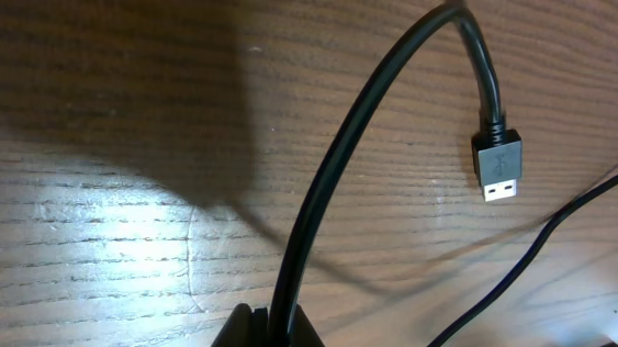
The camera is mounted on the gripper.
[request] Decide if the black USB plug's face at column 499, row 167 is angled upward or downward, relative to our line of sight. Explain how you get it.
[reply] Normal (right, down, forward): [0.18, 0.67, -0.72]
Result: downward
